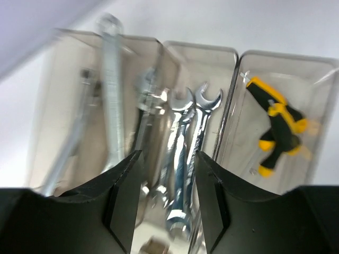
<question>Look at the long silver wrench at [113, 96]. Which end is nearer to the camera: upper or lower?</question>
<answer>The upper end.</answer>
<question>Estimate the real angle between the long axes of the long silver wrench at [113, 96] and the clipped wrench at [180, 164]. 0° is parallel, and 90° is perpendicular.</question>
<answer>20 deg.</answer>
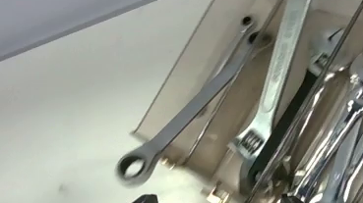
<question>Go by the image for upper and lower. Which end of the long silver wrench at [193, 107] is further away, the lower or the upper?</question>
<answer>The upper end.</answer>
